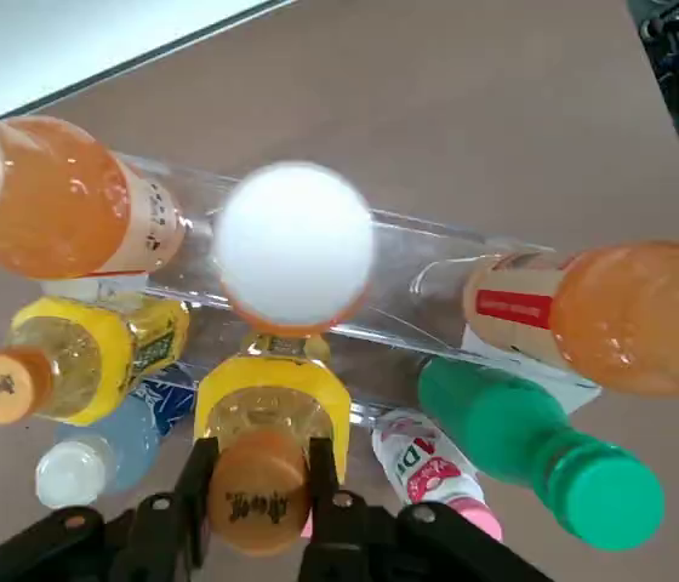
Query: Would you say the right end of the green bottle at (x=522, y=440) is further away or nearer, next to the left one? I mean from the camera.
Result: nearer
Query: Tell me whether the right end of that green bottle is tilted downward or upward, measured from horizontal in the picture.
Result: downward
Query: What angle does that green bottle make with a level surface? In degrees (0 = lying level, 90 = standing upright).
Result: 82°
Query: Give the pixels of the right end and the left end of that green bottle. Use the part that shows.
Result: (x=651, y=536) and (x=424, y=367)
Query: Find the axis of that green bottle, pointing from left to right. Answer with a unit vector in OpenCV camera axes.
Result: x=0.21, y=0.13, z=-0.97
